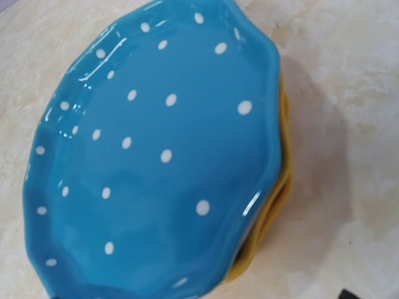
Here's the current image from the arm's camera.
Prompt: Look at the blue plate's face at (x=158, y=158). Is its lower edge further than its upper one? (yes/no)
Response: no

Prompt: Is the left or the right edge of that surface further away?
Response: left

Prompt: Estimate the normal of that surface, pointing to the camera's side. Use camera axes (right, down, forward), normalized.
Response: (-0.55, -0.30, -0.78)

